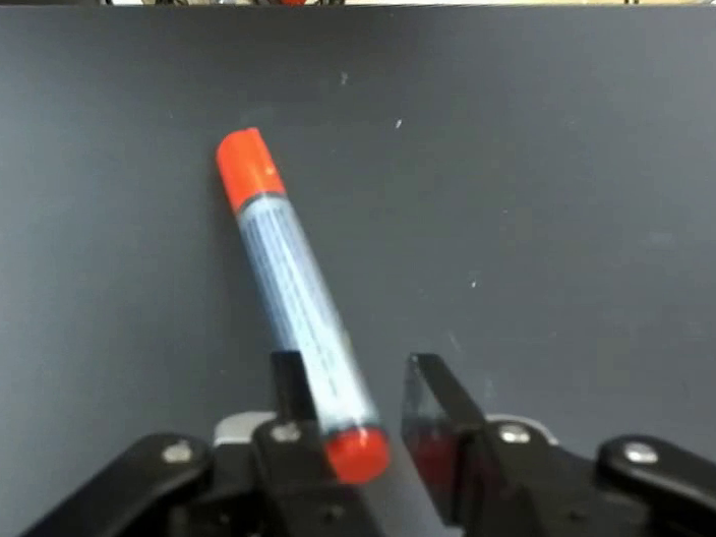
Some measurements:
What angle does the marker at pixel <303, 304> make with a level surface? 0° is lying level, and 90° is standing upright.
24 degrees
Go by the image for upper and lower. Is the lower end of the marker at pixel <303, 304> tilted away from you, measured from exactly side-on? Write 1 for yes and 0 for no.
0
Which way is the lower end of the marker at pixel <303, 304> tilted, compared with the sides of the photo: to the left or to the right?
right
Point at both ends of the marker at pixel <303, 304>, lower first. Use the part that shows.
<371, 479> and <235, 131>
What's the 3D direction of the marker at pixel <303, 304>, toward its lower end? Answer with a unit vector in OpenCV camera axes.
(0.32, 0.67, -0.66)
